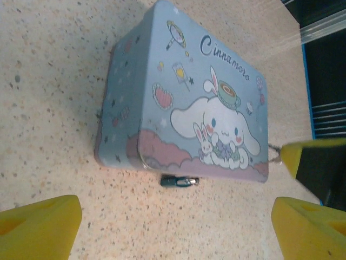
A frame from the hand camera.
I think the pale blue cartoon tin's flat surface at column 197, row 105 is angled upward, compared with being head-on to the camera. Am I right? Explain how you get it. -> Normal (right, down, forward): [0.66, -0.12, -0.74]
Result: yes
